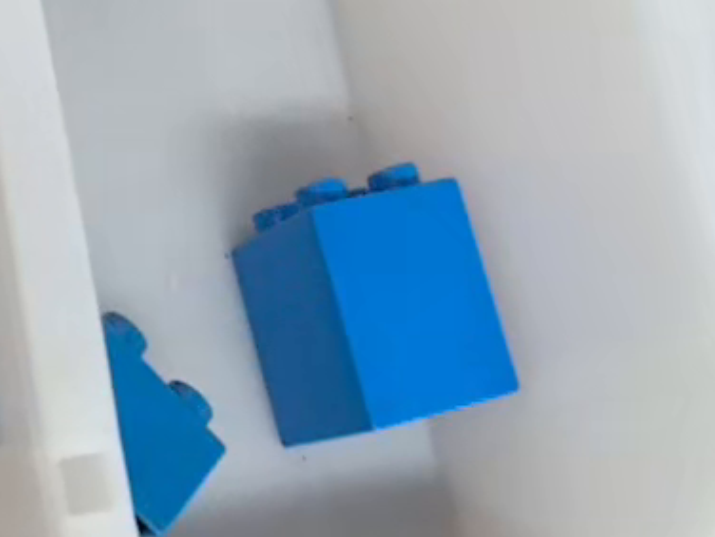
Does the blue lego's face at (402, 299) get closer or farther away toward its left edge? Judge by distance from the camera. Closer
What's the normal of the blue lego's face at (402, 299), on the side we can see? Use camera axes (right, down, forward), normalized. [0.49, -0.22, -0.84]
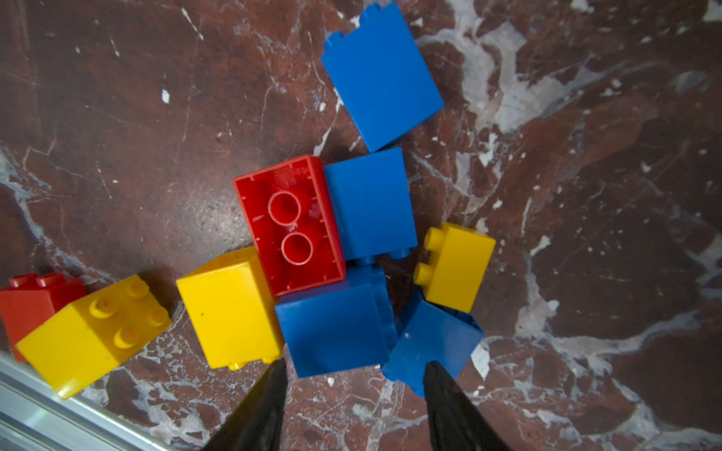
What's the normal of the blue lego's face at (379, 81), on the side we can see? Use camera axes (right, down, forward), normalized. [-0.05, 0.21, -0.98]
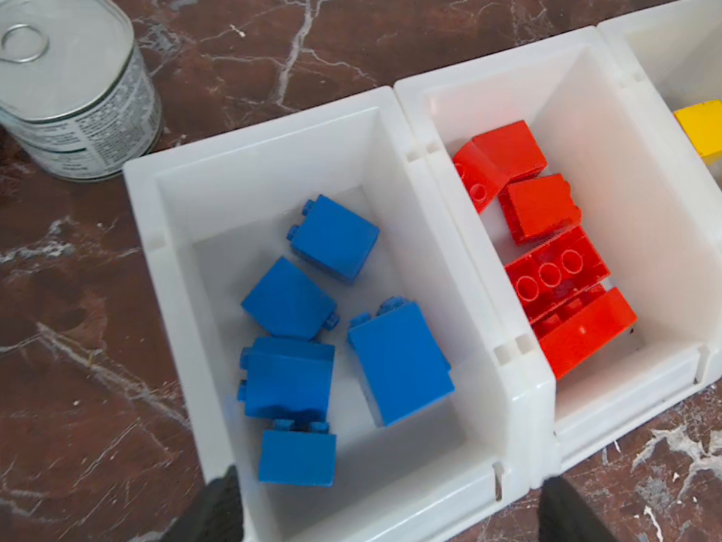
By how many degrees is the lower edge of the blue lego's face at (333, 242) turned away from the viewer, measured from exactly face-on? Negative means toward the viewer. -18
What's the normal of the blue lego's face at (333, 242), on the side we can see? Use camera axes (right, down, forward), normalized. [0.11, -0.26, -0.96]
